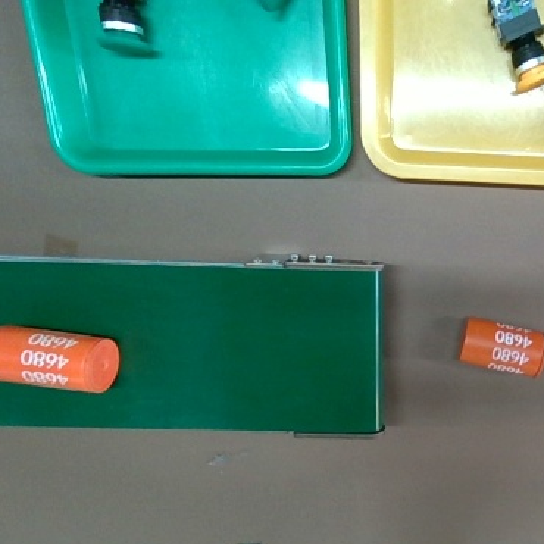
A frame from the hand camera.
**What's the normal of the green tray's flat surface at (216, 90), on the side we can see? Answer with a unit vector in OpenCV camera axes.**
(-0.28, 0.16, -0.95)

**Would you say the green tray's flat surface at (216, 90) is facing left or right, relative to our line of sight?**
Left.

